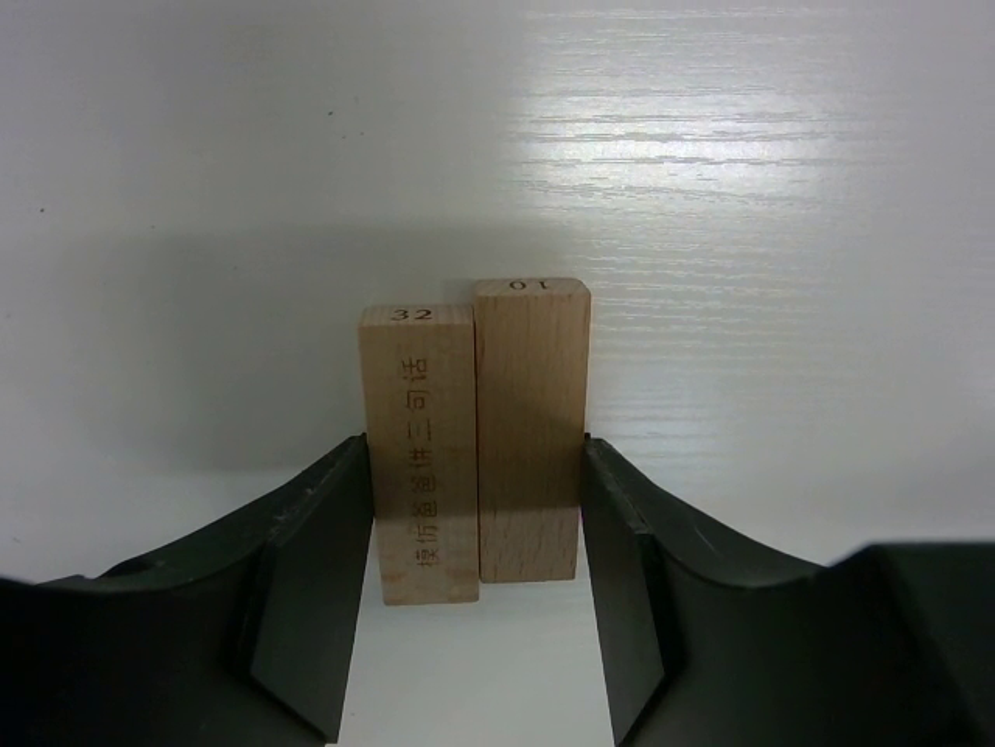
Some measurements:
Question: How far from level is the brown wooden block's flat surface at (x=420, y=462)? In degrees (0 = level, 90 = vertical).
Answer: 1 degree

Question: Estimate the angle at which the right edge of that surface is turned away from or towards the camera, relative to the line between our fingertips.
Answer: 3 degrees away

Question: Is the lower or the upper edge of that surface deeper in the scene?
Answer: lower

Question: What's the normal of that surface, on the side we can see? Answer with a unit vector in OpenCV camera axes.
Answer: (0.04, 0.38, -0.93)

